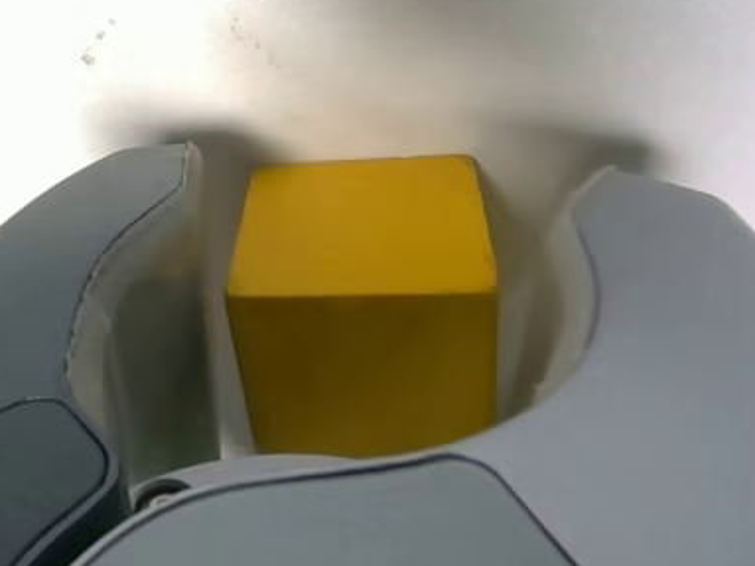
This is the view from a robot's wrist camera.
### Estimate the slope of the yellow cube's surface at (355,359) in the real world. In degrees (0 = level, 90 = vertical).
4°

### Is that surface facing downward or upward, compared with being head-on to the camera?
Down

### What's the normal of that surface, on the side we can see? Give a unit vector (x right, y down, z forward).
(0.03, 0.55, -0.83)

